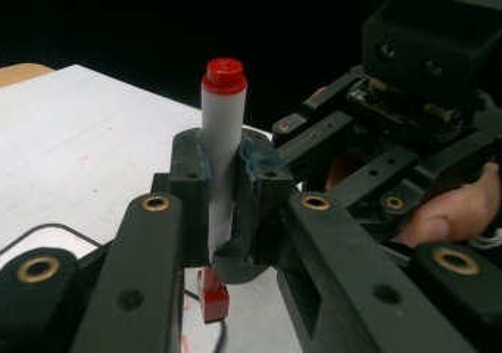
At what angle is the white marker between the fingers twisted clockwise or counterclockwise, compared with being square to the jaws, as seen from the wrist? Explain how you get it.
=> Ends: lower x=219, y=258; upper x=225, y=58
Axis, upper to lower (right, down, forward): (-0.07, 0.88, 0.48)
Fingers: (-0.15, -0.30, 0.94)
Result: 0°
